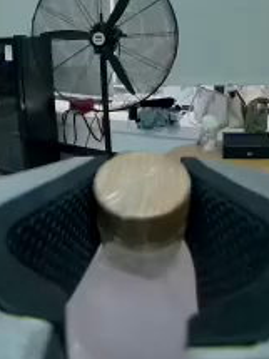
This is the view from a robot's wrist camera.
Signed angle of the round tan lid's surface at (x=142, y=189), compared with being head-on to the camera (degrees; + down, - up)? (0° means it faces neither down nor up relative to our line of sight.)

-23

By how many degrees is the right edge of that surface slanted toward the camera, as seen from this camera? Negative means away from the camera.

3

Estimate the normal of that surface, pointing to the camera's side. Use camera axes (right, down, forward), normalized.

(-0.07, -0.43, -0.90)

